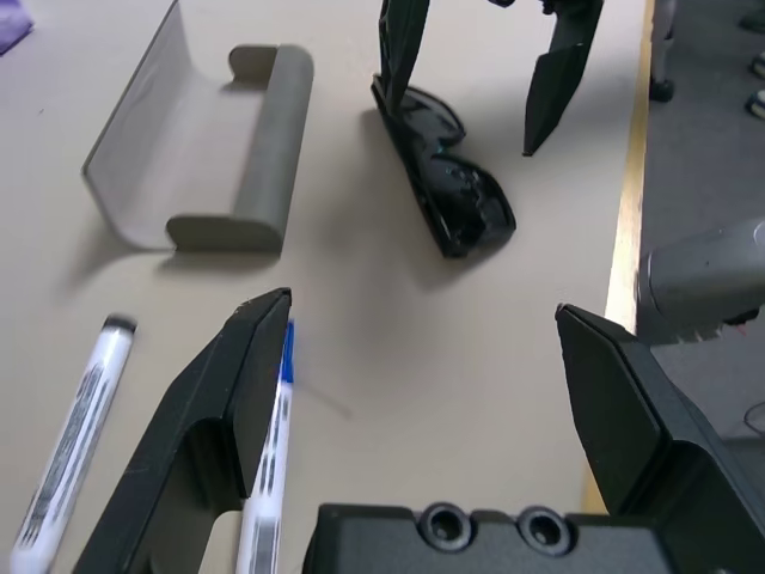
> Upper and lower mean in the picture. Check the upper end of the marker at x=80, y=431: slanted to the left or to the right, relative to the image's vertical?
Right
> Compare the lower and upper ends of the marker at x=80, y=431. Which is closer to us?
Lower
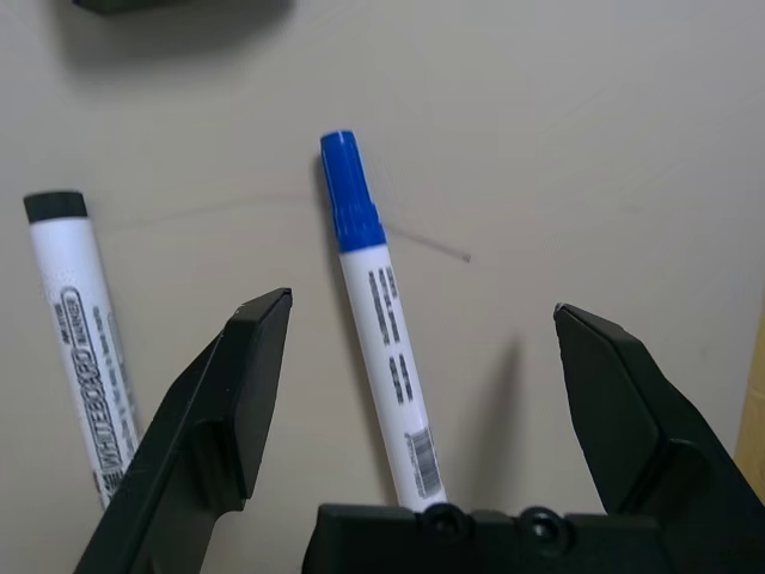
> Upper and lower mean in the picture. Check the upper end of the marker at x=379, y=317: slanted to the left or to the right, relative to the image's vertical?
Left
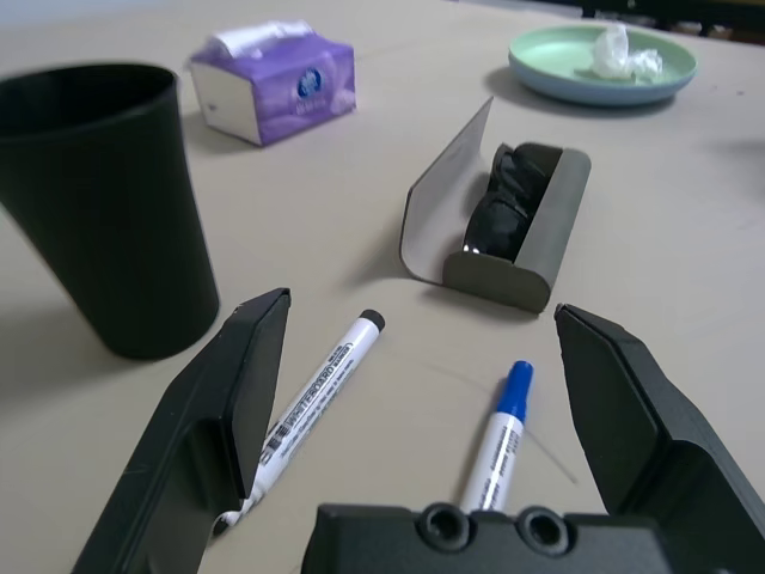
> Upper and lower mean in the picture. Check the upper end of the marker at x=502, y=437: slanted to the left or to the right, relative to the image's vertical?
Right
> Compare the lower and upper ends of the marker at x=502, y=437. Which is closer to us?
Lower
